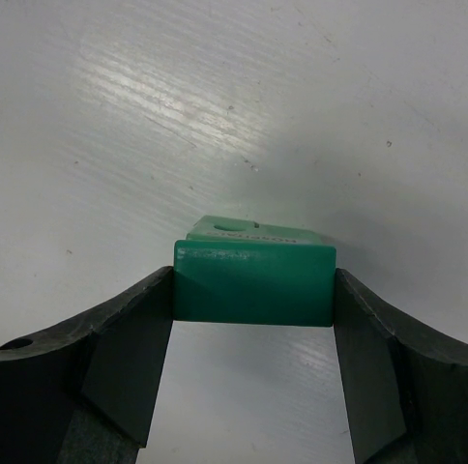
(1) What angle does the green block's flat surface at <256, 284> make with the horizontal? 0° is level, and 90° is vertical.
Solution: 8°.
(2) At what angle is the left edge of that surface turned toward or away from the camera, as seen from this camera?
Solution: Away by 1°.
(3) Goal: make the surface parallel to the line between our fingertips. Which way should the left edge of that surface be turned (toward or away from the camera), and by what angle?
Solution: Turn it away from the camera by 1°.
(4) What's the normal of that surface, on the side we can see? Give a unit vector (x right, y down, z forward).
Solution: [-0.08, 0.05, -1.00]
